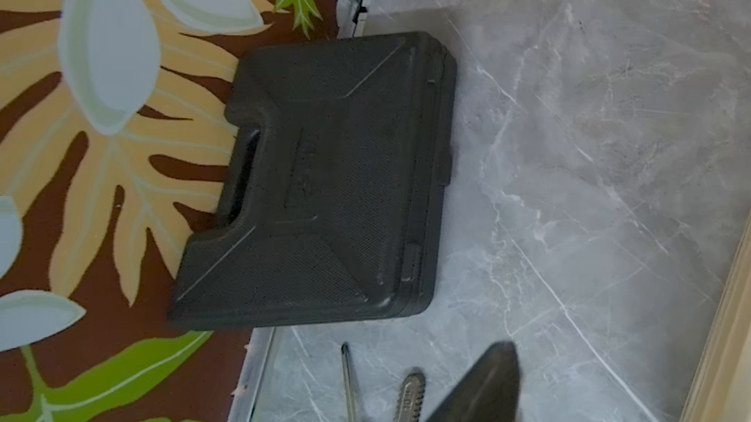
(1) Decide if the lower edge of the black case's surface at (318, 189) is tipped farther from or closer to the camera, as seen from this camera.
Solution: closer
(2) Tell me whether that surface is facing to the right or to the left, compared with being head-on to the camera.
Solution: left
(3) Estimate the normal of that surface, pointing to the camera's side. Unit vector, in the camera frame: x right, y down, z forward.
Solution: x=-0.56, y=-0.21, z=-0.80
